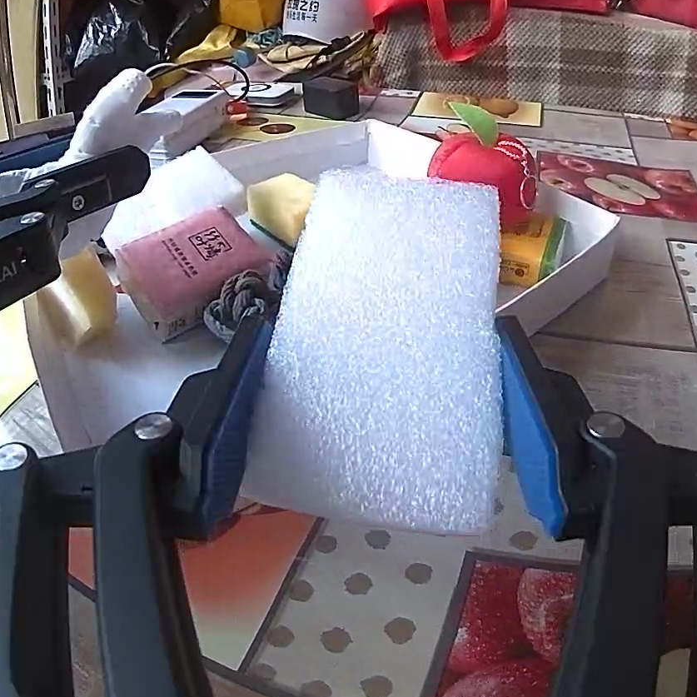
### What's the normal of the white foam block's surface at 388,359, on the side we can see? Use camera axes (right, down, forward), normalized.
(-0.12, -0.41, -0.90)

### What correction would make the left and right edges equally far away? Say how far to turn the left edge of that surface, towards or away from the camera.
turn it 3 deg towards the camera

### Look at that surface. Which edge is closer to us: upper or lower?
the lower edge

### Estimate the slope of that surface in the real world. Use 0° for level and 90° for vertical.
23 deg

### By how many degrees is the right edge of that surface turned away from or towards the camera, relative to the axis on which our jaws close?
4 deg towards the camera

